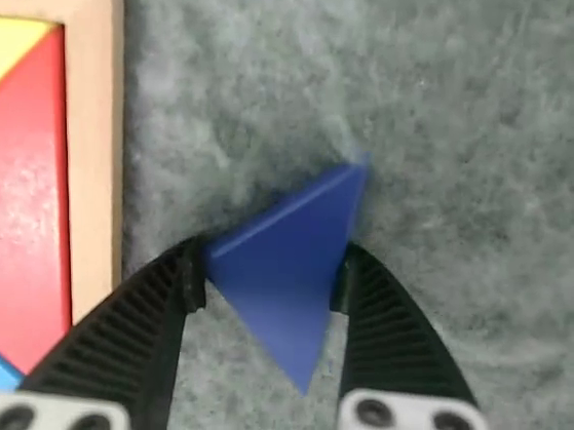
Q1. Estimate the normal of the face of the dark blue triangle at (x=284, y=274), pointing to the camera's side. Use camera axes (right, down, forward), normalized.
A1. [0.12, 0.45, -0.89]

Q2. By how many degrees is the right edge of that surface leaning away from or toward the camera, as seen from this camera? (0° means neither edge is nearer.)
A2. Away from the camera by 8 degrees.

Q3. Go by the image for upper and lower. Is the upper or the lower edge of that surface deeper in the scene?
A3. The lower edge.

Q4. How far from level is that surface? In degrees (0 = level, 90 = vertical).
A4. 7 degrees.

